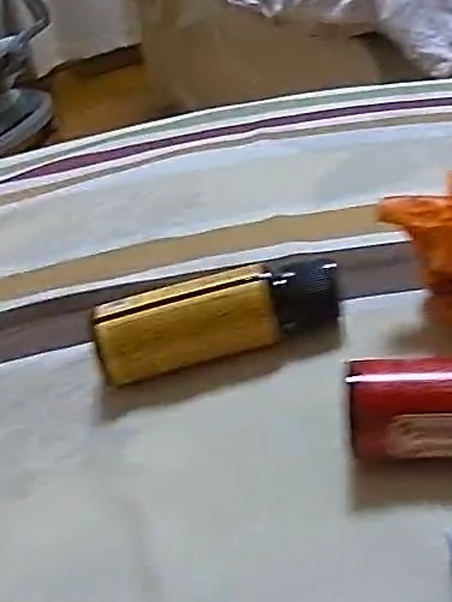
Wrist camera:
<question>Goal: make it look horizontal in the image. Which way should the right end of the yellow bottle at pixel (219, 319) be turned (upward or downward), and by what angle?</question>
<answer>Turn it 16° down</answer>
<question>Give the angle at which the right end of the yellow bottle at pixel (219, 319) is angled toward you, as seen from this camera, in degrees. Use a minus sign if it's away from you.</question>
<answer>-1</answer>
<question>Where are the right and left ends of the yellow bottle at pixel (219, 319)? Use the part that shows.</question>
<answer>(342, 286) and (96, 356)</answer>
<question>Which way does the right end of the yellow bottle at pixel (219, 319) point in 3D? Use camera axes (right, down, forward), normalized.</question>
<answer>x=0.96, y=-0.26, z=0.04</answer>
